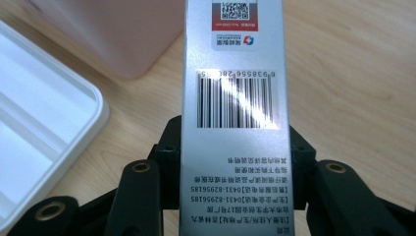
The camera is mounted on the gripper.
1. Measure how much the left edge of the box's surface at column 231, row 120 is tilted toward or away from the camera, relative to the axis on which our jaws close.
away from the camera by 2°
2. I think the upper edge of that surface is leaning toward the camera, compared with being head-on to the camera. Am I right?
no
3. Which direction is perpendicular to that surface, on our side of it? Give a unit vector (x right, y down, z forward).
(-0.02, -0.18, -0.98)
